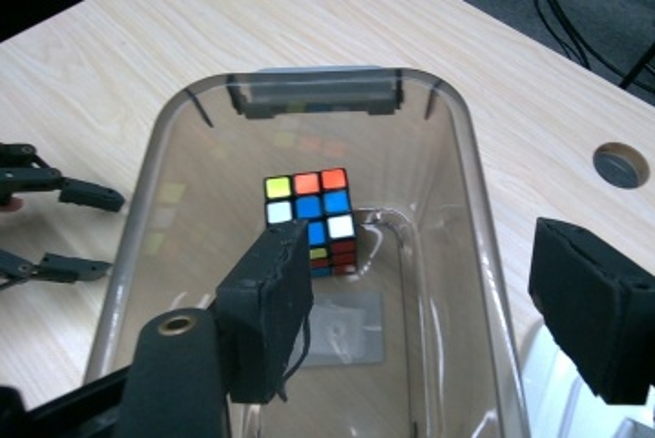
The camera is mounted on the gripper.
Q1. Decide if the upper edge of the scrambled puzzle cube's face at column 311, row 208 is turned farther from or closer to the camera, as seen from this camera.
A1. farther from the camera

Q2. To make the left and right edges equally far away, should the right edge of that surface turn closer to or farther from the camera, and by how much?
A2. turn it farther from the camera by 6 deg

